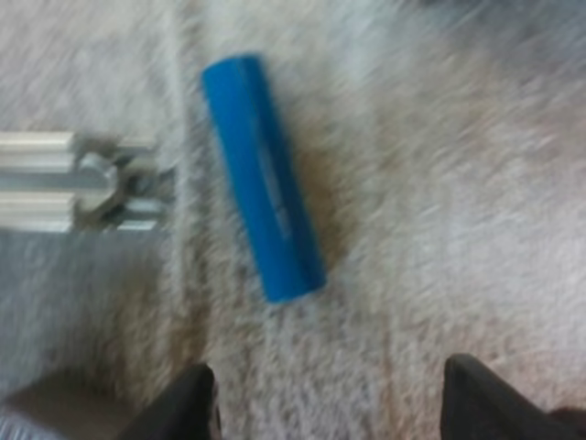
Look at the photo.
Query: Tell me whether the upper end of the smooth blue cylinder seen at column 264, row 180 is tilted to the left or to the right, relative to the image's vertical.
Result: Left
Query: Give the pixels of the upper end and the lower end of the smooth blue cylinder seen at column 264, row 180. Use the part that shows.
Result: column 229, row 58 and column 297, row 296
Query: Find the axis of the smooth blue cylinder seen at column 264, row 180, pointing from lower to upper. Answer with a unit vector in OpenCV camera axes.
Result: (-0.27, -0.96, -0.03)
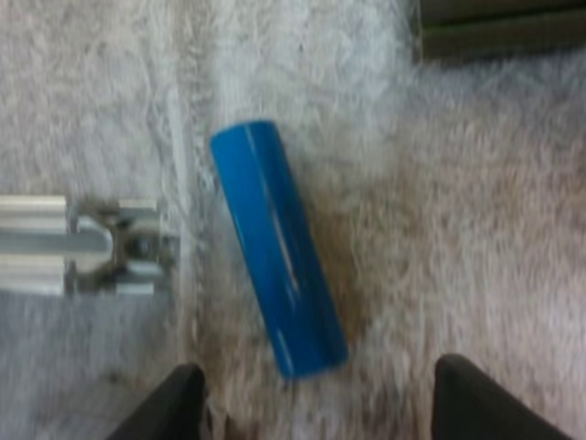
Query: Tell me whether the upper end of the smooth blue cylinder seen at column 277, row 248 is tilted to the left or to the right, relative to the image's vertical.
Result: Left
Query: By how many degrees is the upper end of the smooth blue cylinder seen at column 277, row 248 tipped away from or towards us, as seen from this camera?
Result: Away by 4°
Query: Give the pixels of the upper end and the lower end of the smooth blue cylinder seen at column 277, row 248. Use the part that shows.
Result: column 237, row 125 and column 318, row 373
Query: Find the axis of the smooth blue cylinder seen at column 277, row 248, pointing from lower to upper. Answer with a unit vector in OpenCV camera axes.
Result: (-0.31, -0.94, 0.11)
